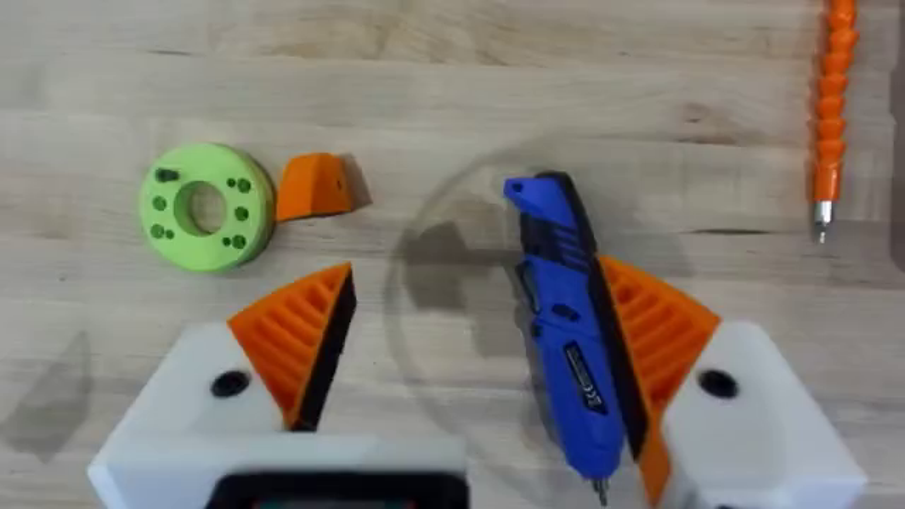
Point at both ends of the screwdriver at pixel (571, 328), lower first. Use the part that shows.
(606, 503) and (539, 172)
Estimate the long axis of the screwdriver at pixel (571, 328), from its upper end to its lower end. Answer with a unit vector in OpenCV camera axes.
[0.20, 0.98, 0.05]
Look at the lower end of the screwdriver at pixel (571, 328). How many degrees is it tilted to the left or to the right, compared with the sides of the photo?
Right by 11°.
